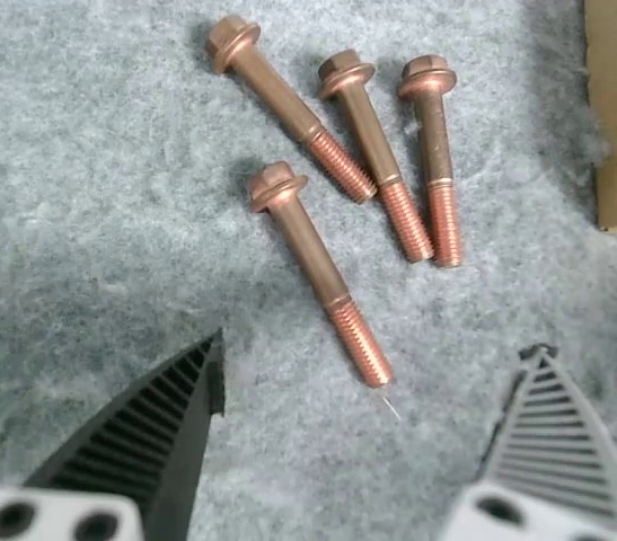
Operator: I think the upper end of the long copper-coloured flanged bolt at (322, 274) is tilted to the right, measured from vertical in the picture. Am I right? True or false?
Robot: False.
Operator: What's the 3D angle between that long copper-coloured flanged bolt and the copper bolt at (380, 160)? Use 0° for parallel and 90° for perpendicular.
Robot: 7°.
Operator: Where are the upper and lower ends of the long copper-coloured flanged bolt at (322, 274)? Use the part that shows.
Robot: (264, 167) and (382, 385)
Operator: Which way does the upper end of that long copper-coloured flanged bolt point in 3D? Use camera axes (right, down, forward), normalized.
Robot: (-0.47, -0.88, 0.01)
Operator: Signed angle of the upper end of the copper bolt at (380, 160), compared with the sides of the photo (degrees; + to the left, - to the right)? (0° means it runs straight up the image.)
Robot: 23
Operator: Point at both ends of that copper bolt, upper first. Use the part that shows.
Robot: (335, 54) and (422, 260)
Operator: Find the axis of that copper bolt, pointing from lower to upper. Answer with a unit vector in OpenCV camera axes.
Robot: (-0.37, -0.93, 0.06)
